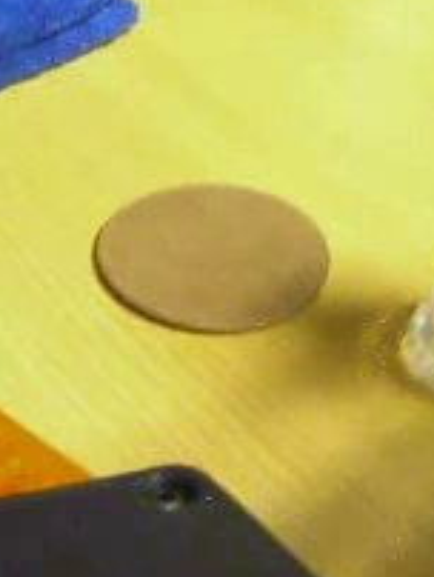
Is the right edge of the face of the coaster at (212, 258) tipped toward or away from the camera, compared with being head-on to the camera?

Away from the camera.

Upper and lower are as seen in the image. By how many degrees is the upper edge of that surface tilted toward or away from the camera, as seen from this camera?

Away from the camera by 48 degrees.

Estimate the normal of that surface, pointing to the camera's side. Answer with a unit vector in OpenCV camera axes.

(0.24, -0.69, -0.68)

